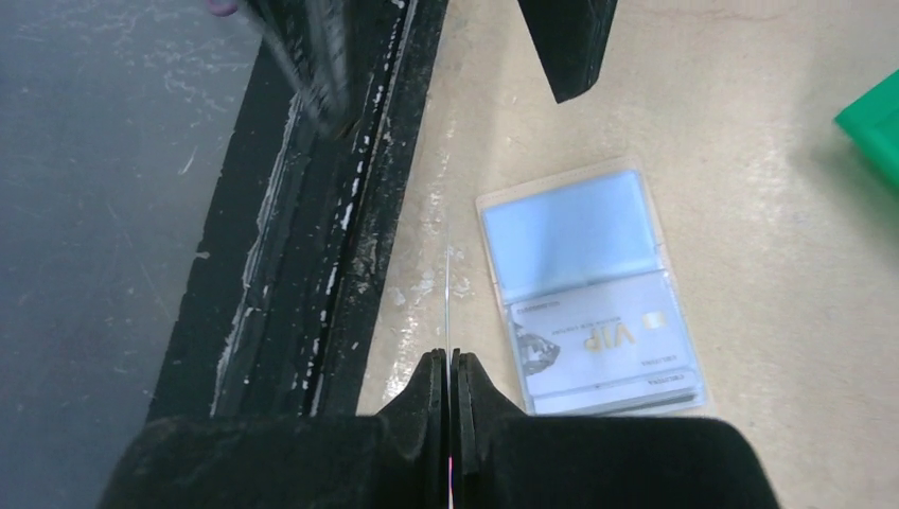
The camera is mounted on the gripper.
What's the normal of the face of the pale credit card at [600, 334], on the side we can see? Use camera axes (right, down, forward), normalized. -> [-0.25, -0.30, -0.92]
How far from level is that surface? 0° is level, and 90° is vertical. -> 6 deg
